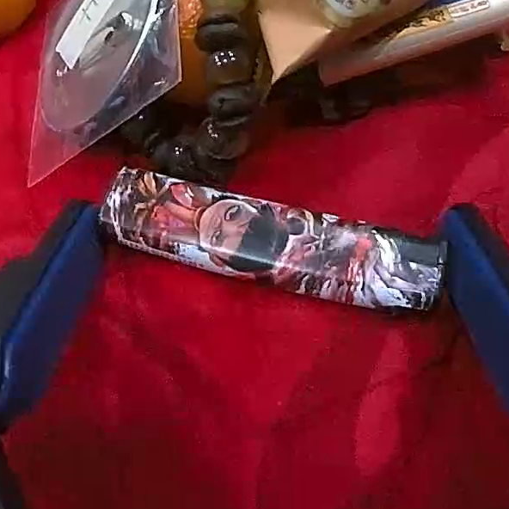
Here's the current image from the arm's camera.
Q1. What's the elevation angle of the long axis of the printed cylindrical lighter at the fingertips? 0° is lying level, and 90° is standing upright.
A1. 0 degrees

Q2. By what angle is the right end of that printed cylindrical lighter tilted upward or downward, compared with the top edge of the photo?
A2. down by 13 degrees

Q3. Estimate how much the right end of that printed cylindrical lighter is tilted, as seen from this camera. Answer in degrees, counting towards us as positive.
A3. 5

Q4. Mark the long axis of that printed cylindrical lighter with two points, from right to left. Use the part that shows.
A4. (x=444, y=281) and (x=103, y=200)

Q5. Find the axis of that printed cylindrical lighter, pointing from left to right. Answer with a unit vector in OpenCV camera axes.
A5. [0.96, 0.24, -0.10]

